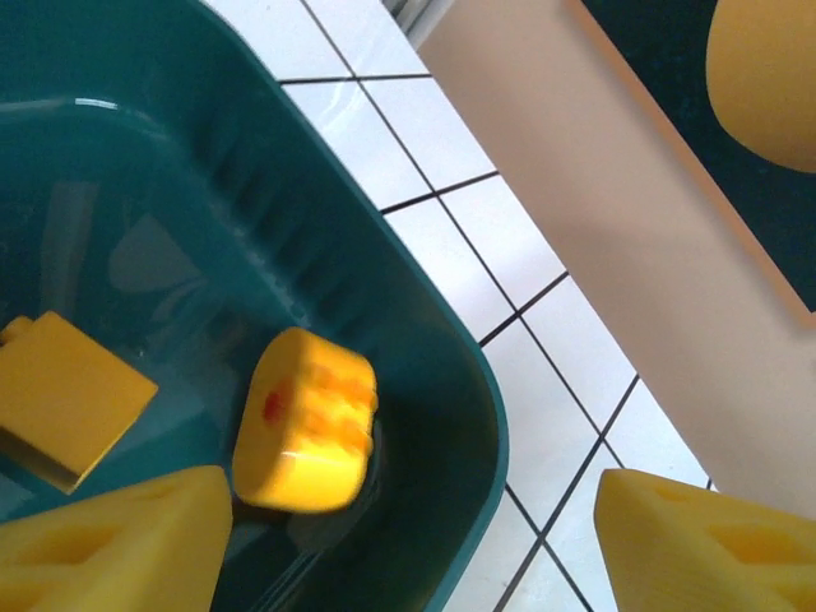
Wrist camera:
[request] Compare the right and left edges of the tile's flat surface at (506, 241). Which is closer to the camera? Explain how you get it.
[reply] Normal (right, down, forward): [0.58, -0.44, -0.69]
Result: left
